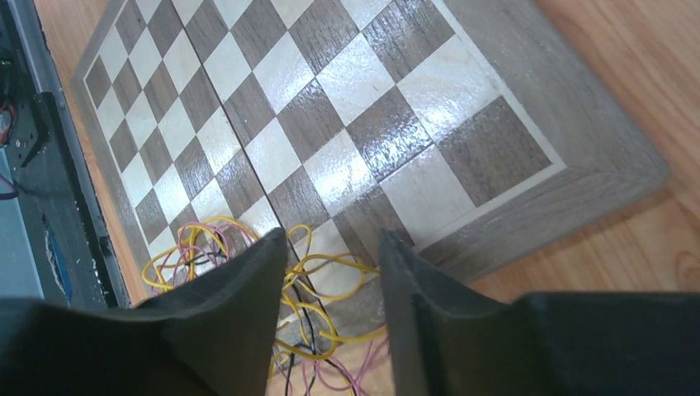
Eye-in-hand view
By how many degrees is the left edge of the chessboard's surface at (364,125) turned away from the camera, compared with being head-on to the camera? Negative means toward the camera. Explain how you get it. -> Normal (right, down, forward): (-0.50, 0.05, -0.86)
Result: 28
